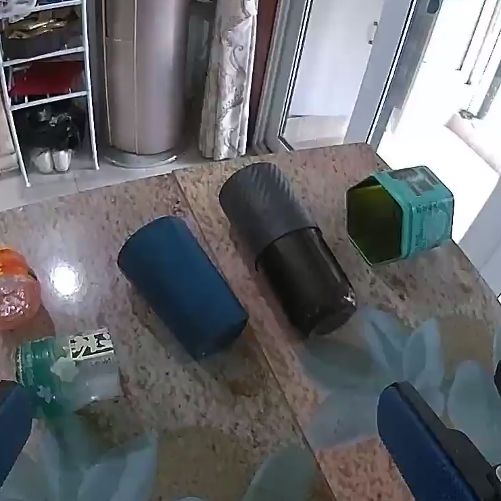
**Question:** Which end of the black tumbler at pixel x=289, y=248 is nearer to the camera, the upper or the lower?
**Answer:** lower

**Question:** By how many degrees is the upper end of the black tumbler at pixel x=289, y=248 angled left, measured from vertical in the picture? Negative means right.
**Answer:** 28

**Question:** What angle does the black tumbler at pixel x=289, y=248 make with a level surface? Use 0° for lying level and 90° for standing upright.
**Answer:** 9 degrees

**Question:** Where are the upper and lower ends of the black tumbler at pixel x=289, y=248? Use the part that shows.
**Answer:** x=243, y=167 and x=332, y=331

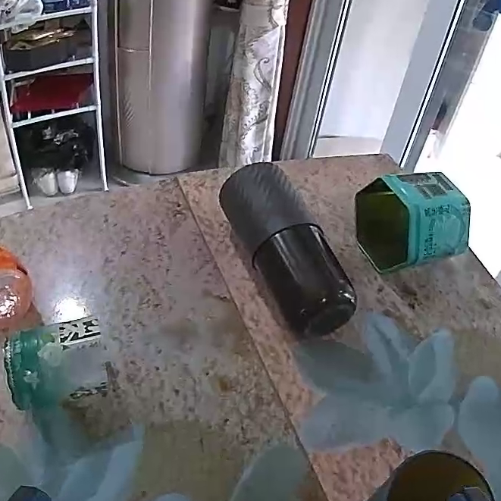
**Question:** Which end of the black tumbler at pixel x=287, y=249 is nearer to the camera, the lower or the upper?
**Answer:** lower

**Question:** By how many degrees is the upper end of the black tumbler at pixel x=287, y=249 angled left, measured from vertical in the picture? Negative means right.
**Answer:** 29

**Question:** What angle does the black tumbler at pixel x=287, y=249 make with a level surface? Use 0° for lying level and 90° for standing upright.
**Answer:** 9 degrees

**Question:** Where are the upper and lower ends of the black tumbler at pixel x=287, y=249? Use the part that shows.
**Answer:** x=241, y=167 and x=331, y=332

